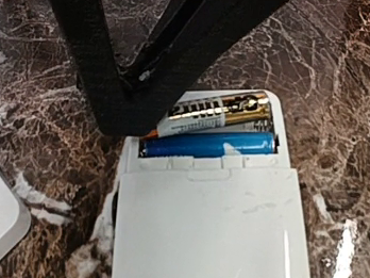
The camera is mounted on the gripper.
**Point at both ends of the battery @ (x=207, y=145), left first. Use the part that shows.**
(x=140, y=148) and (x=274, y=143)

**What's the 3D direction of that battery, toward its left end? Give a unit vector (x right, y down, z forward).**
x=-0.99, y=0.05, z=0.11

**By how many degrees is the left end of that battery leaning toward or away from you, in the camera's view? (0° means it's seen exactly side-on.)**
away by 3 degrees

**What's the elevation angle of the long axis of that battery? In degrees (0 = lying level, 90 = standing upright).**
2 degrees

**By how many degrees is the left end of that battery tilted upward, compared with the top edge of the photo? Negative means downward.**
-2

